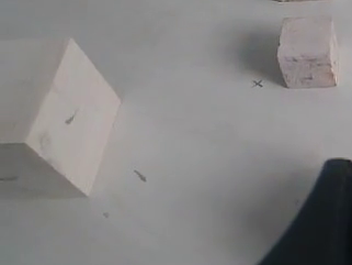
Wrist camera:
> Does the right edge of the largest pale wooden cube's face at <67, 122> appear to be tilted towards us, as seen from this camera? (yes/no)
No.
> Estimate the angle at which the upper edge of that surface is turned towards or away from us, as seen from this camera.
3 deg towards us.
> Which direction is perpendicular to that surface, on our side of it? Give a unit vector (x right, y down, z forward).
(0.94, 0.02, -0.33)
